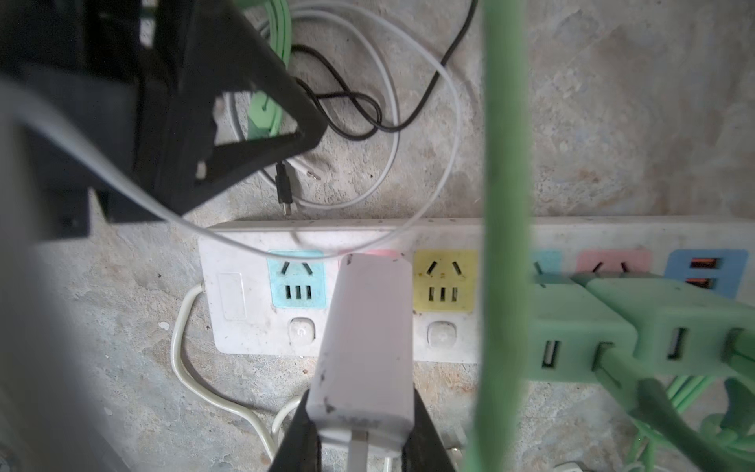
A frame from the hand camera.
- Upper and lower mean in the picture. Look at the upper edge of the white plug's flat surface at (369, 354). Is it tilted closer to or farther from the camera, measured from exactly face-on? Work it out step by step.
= Normal (right, down, forward): [0.07, -0.71, -0.70]
Result: Farther.
